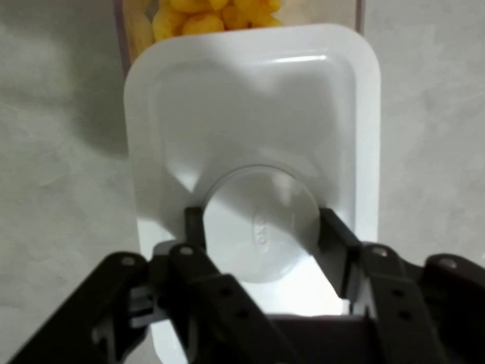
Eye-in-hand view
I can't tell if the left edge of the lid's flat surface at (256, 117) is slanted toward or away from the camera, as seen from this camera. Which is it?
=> Toward.
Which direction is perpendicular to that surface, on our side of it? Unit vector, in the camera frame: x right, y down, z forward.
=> (0.12, 0.26, -0.96)
